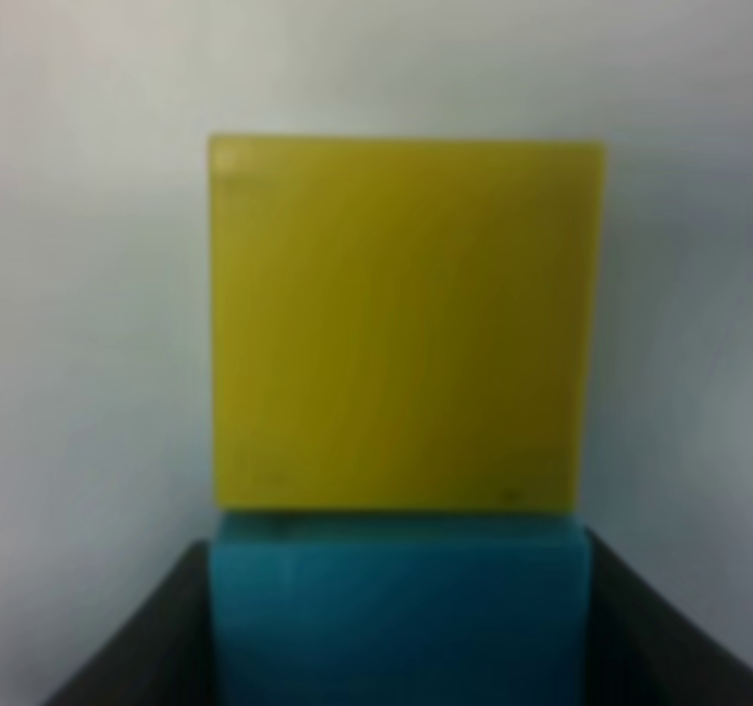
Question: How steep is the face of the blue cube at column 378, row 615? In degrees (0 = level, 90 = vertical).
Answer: 2°

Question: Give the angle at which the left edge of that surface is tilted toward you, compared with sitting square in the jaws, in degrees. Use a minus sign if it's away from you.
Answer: 0

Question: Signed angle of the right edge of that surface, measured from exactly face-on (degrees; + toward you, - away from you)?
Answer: -4

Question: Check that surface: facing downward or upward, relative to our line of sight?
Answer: Down

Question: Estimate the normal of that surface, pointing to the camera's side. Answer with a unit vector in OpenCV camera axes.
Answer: (0.07, 0.20, -0.98)

